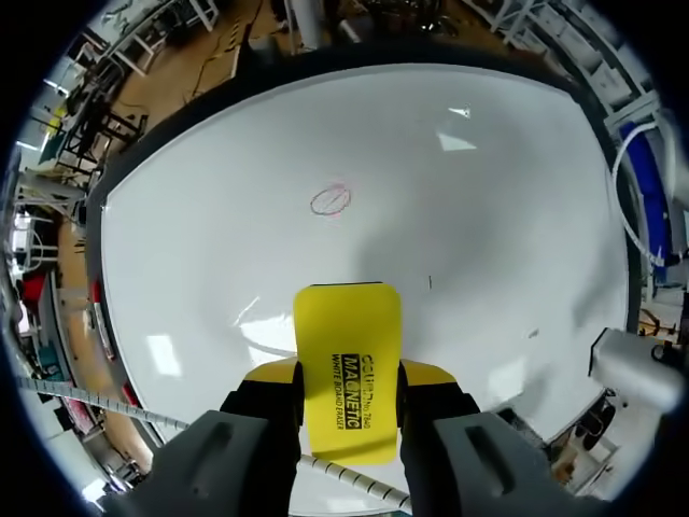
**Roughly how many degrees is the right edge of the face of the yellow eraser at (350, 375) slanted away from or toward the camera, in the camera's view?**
toward by 2°

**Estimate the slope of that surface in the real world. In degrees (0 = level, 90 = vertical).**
5°

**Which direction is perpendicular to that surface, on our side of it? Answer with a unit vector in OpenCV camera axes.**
x=-0.06, y=-0.11, z=-0.99

